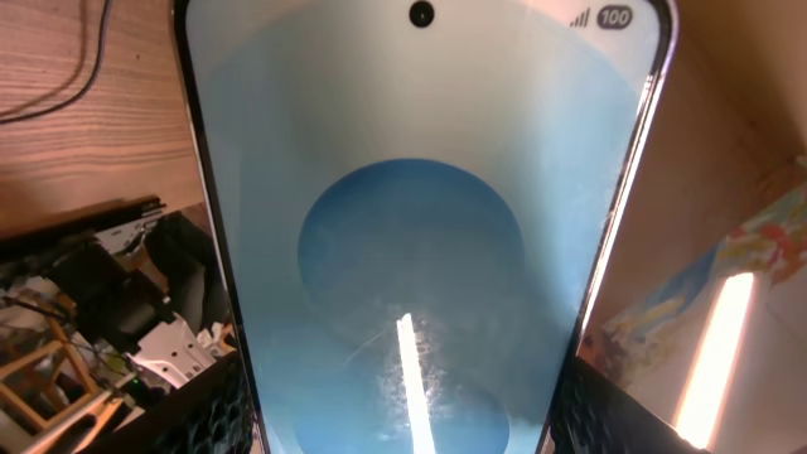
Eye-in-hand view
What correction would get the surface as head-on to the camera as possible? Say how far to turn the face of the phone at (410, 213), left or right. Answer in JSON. {"turn": "right", "degrees": 1}
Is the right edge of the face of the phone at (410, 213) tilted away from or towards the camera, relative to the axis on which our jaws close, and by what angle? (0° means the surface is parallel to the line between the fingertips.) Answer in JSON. {"direction": "towards", "degrees": 2}
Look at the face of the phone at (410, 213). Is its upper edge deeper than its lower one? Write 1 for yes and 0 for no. 0
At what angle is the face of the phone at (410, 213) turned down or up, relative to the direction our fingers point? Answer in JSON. {"direction": "down", "degrees": 1}
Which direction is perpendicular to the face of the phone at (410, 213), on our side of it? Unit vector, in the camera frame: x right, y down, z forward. [-0.03, 0.45, -0.89]
